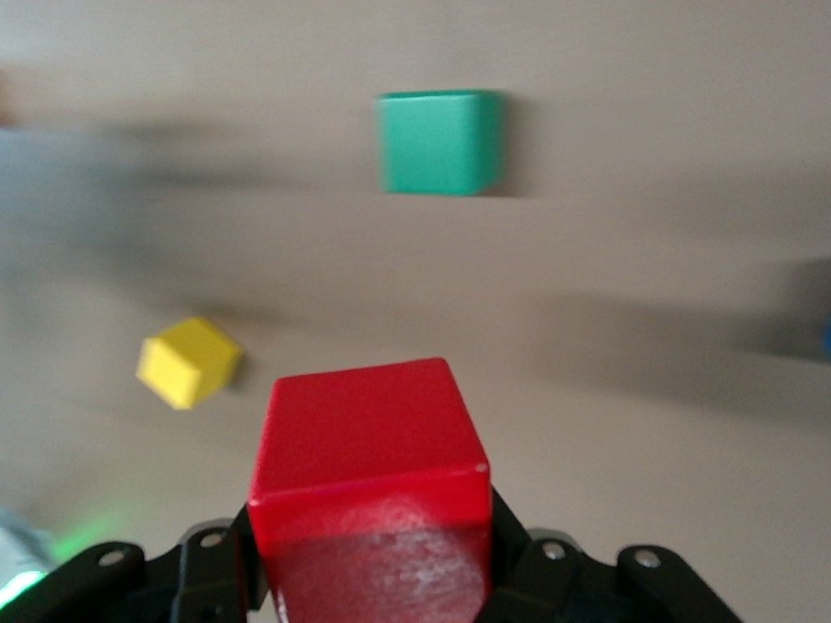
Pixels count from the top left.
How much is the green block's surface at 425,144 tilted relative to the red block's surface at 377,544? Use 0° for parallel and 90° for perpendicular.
31°
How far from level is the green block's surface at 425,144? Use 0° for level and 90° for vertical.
1°
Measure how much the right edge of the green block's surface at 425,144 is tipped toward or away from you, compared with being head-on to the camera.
23° toward
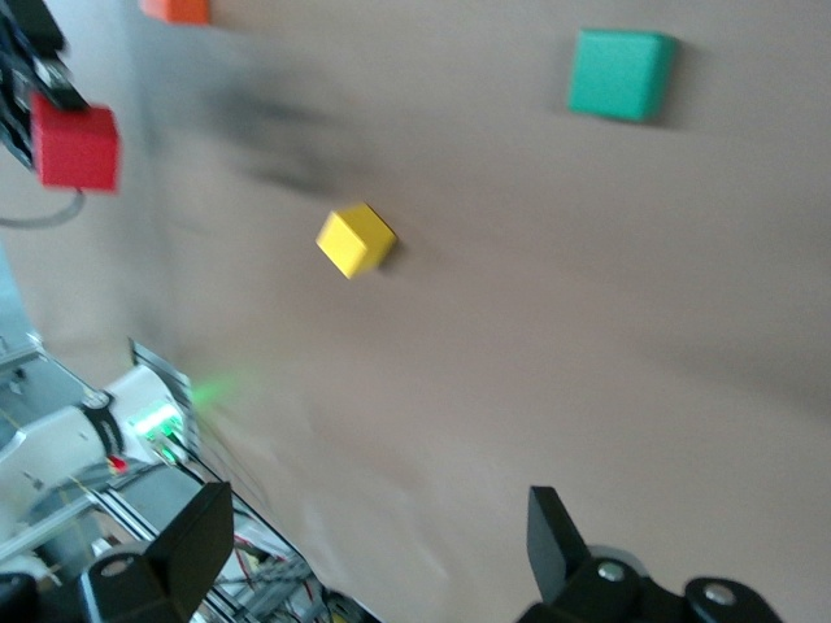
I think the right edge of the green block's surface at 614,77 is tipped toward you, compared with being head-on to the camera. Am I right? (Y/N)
Y
